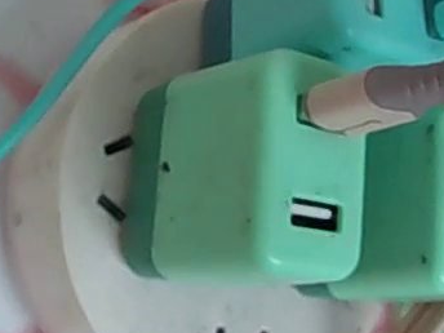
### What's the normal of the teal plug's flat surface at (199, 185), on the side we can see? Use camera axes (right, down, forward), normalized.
x=-0.75, y=-0.12, z=-0.66

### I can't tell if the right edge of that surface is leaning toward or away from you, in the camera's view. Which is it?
toward me

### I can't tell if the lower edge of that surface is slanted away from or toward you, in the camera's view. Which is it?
toward me

